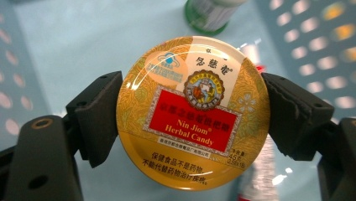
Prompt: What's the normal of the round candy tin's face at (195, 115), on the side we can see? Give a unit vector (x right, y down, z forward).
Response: (0.05, 0.02, -1.00)

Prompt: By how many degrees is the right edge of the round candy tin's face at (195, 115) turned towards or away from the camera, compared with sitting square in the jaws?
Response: 3 degrees away

